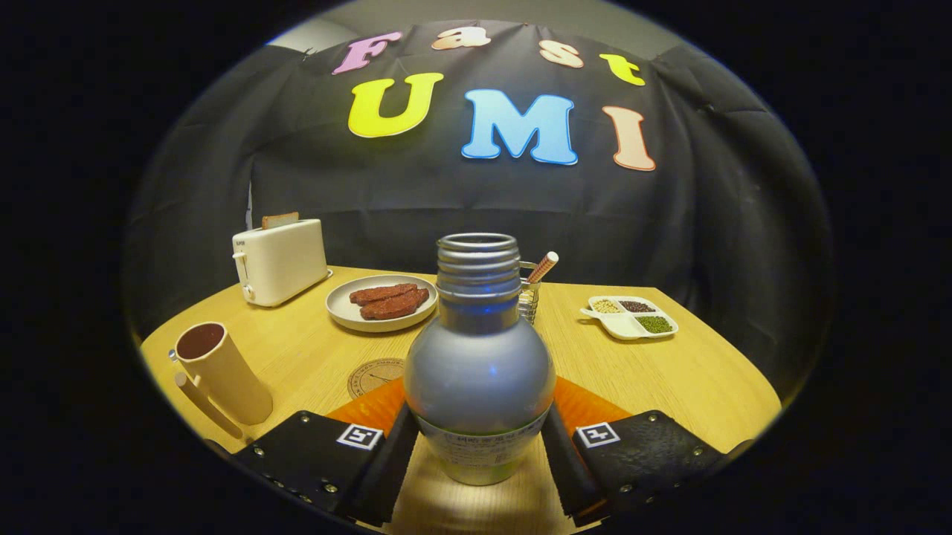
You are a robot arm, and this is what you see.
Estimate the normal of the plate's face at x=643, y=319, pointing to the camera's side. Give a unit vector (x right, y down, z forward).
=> x=0.00, y=-0.95, z=-0.31
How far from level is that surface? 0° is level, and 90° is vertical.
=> 3 degrees.
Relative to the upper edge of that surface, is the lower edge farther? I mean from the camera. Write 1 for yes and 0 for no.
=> 0
